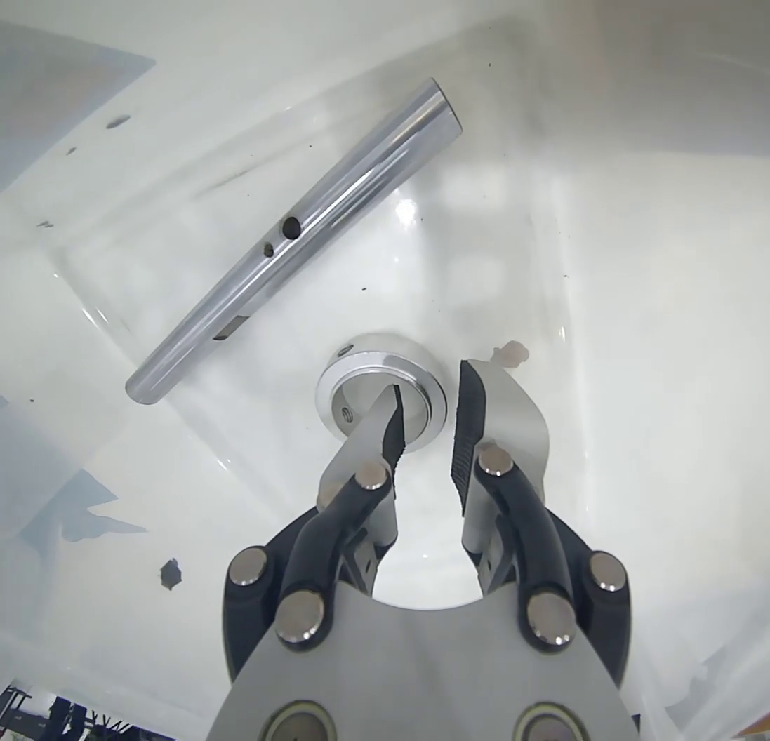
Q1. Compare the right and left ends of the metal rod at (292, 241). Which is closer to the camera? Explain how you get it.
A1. Ends: left (133, 399); right (447, 100)
Axis, right to left (right, down, forward): x=-0.73, y=0.50, z=0.46
Result: right

